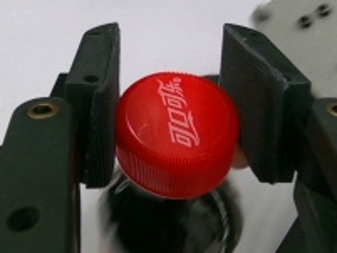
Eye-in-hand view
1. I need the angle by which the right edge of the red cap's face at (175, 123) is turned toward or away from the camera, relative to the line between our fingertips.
Away by 3°
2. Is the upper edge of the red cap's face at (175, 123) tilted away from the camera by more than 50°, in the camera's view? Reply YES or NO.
NO
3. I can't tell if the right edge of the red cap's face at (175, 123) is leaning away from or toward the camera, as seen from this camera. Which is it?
Away
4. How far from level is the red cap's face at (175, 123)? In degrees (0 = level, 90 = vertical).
3°
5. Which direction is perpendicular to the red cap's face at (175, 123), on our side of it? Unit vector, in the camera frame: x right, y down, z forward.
[0.10, -0.60, -0.79]
